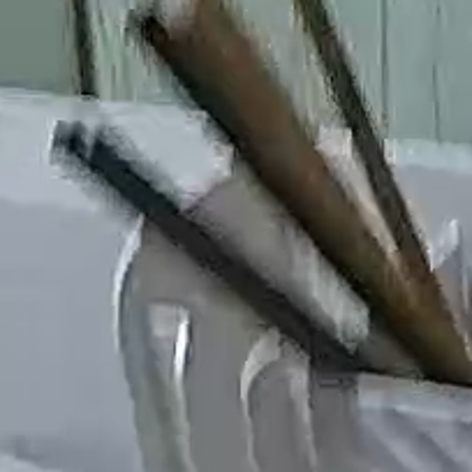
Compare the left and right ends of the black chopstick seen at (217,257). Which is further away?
right

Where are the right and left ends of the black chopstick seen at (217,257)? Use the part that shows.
(374,387) and (63,124)

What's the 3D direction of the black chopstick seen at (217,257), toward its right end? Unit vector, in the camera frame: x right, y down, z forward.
x=0.67, y=0.57, z=0.48

